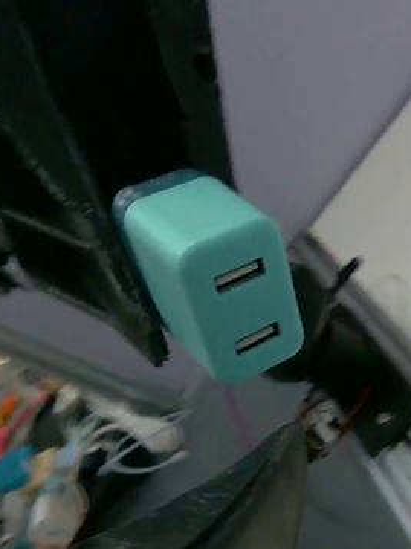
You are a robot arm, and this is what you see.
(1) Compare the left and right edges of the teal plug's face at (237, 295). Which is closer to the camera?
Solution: the left edge
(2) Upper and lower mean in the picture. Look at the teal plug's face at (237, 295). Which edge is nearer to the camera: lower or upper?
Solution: the upper edge
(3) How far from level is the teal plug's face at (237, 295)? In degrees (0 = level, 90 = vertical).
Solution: 83 degrees
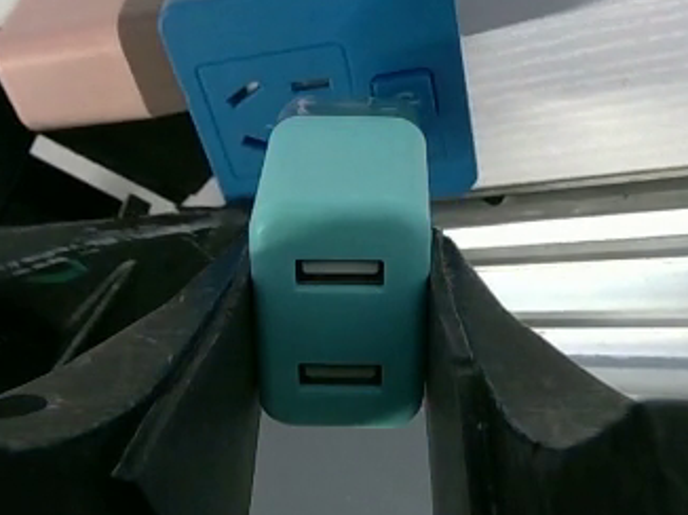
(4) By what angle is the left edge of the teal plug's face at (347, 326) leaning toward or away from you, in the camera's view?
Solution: away from me by 2 degrees
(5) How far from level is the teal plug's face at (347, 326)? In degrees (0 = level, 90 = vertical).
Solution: 29 degrees
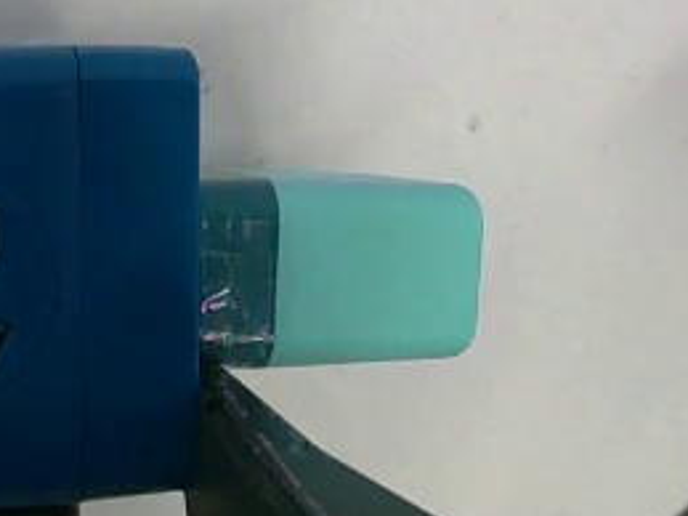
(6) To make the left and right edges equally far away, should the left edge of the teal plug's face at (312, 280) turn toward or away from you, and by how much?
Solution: turn it away from me by 28 degrees
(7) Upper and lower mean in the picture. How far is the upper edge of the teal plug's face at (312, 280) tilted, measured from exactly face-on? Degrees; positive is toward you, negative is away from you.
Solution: 3
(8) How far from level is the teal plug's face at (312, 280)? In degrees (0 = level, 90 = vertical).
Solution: 13 degrees
